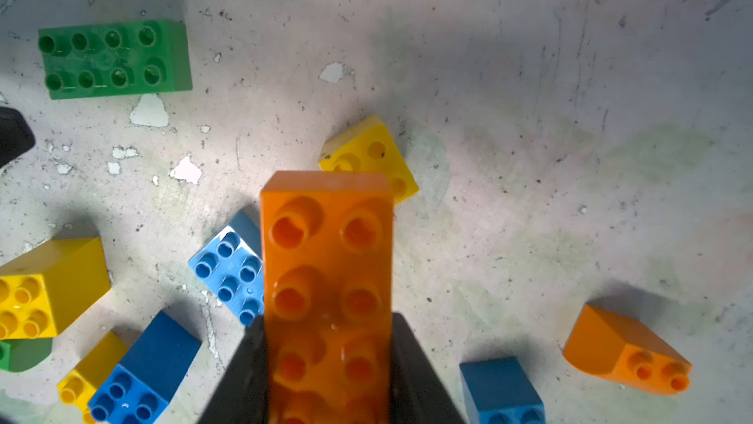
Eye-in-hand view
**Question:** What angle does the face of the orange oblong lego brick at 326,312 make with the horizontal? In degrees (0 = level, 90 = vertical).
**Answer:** 6°.

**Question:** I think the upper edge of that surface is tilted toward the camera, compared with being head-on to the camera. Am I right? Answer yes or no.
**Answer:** Yes.

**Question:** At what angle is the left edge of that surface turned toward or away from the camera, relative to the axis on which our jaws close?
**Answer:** 0°.

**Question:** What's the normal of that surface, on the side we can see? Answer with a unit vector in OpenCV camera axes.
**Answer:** [0.16, 0.27, -0.95]

